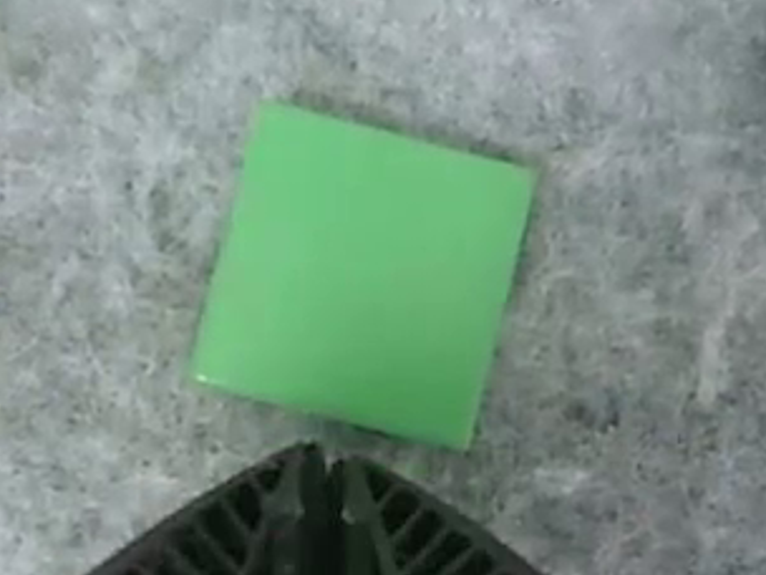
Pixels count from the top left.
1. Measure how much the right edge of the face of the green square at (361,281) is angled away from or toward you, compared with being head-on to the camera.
away by 6 degrees
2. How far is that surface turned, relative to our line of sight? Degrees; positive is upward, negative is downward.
3
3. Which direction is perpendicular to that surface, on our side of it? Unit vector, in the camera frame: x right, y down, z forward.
[0.12, -0.05, -0.99]
